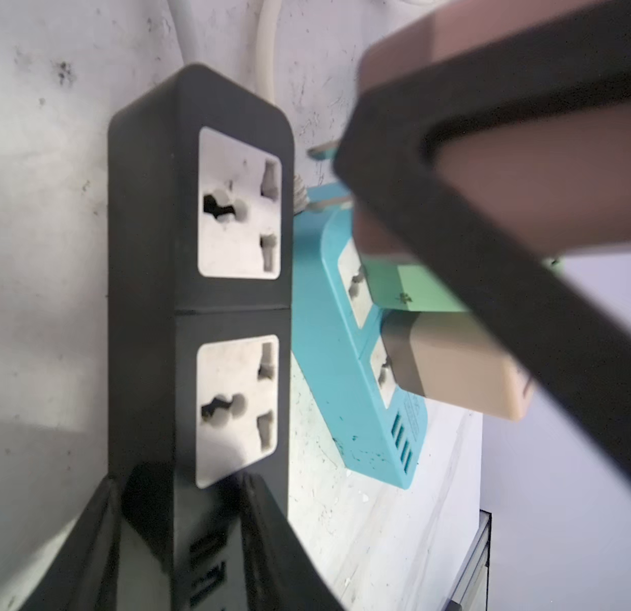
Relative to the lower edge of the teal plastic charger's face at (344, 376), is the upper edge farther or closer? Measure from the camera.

Closer.

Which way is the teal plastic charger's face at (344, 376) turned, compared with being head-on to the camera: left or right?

Left.

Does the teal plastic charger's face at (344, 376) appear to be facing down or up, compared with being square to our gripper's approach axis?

Down.

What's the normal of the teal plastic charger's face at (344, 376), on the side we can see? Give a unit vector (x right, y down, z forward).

(-0.34, 0.67, -0.67)

